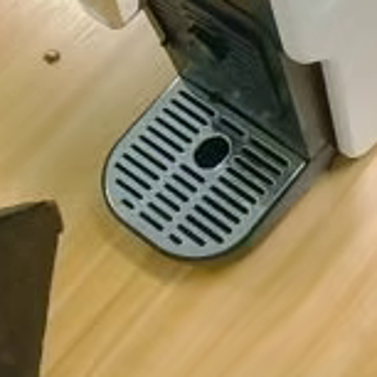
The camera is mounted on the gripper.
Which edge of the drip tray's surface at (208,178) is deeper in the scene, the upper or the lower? The upper edge.
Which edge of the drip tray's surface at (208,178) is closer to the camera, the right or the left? The right edge.
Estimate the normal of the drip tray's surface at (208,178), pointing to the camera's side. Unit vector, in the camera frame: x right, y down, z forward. x=-0.25, y=-0.41, z=-0.88
